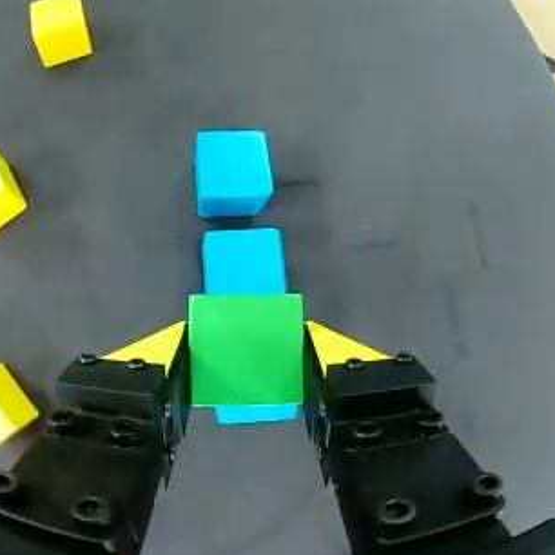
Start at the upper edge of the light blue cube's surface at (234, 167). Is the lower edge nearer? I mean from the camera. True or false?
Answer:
True
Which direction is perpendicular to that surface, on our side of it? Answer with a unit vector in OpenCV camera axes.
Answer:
x=0.18, y=-0.13, z=-0.98
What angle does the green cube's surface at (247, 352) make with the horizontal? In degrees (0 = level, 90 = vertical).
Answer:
5 deg
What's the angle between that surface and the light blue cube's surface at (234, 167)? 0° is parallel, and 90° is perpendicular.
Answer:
4 deg
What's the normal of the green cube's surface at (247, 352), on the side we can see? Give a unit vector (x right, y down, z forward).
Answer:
x=0.11, y=-0.14, z=-0.98
